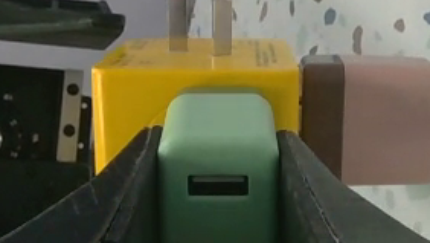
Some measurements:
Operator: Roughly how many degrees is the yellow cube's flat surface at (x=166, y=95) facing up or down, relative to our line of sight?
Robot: Down by 13 deg.
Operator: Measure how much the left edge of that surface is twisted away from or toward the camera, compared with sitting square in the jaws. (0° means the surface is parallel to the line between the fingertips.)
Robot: Away by 2 deg.
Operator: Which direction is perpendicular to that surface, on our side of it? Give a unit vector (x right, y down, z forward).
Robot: x=-0.06, y=0.27, z=-0.96
